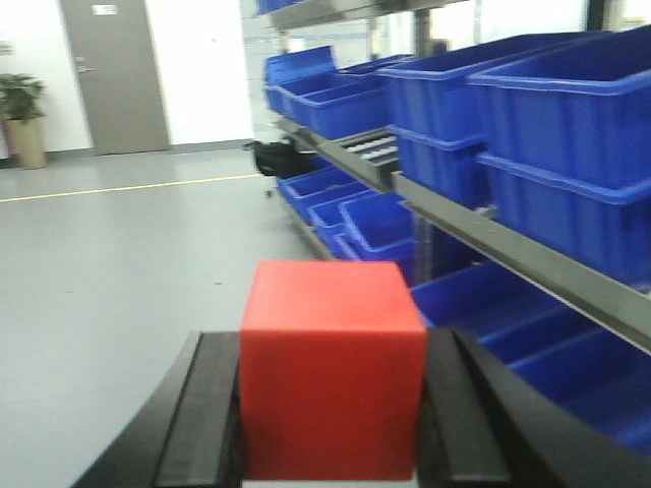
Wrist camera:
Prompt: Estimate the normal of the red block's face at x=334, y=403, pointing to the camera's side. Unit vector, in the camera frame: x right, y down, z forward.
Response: (0.03, 0.43, -0.90)

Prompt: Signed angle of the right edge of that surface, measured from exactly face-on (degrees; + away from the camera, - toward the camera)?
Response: 4

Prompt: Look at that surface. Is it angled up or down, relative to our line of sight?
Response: Down.

